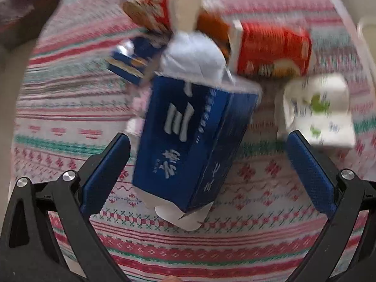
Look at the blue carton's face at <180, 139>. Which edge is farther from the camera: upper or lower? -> lower
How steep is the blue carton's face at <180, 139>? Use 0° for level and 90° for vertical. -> 22 degrees
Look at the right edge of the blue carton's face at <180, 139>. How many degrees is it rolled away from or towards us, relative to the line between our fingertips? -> 16 degrees towards
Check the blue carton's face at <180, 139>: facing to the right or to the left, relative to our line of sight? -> left
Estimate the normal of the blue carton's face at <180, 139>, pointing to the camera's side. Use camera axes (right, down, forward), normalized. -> (-0.36, 0.24, -0.90)
